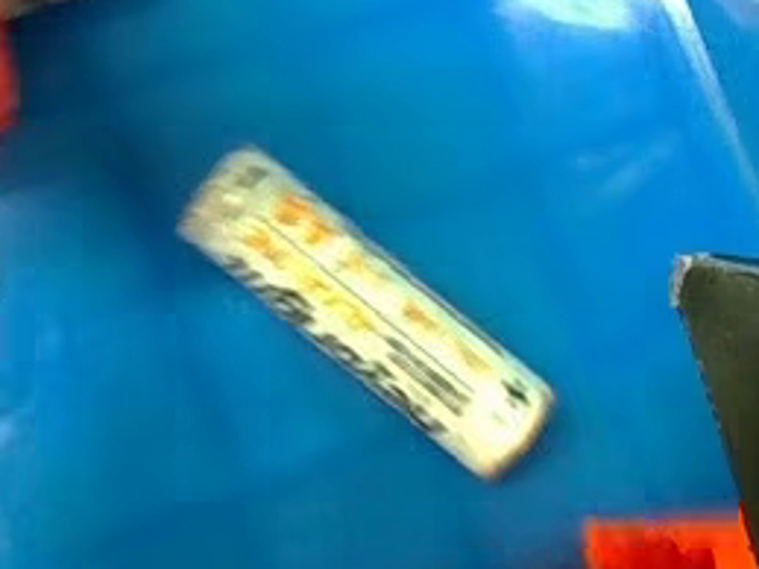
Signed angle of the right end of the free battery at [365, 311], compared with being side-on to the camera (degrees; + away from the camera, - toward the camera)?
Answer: 4
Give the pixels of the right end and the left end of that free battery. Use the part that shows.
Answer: [526, 452] and [208, 174]
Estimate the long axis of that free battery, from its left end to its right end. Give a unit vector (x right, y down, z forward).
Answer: x=0.75, y=0.66, z=0.06
